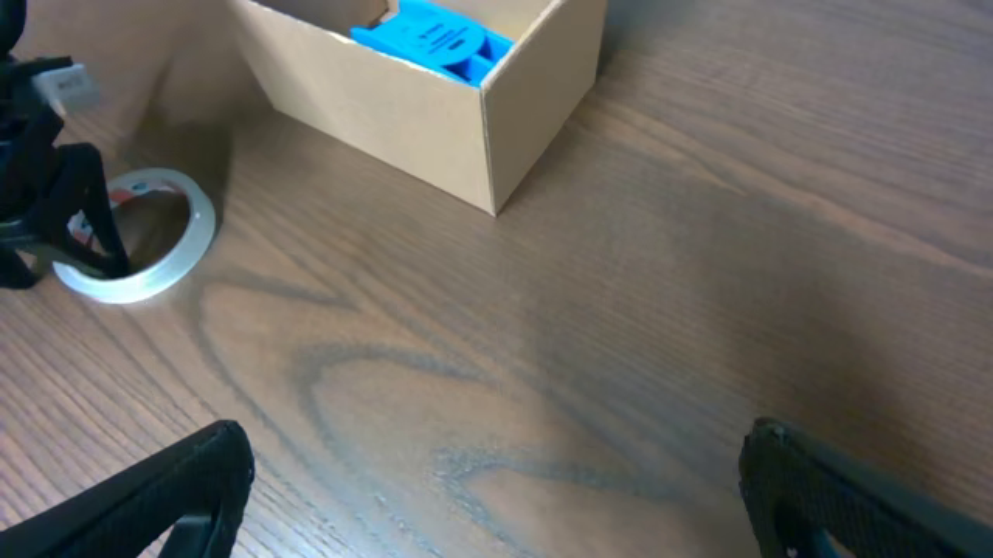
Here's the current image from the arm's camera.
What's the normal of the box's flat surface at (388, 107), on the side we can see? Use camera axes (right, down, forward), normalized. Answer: [-0.54, 0.76, -0.36]
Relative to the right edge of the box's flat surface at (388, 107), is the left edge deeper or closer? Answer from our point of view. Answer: deeper
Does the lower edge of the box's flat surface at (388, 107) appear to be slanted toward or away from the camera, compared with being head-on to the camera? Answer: away from the camera
